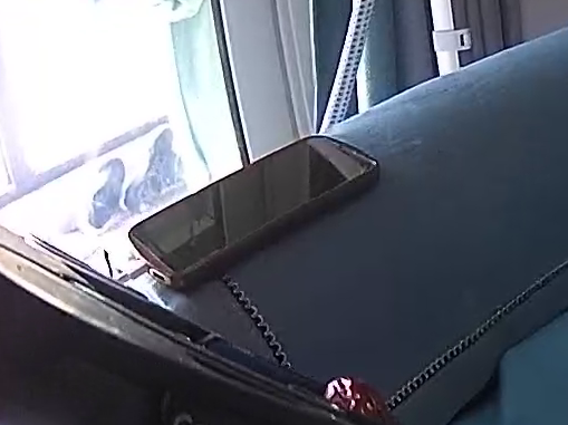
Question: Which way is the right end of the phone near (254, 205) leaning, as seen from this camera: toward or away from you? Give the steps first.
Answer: Ends: right (370, 146); left (142, 269)
Axis, left to right (right, down, forward): (0.79, -0.40, 0.45)
Result: away

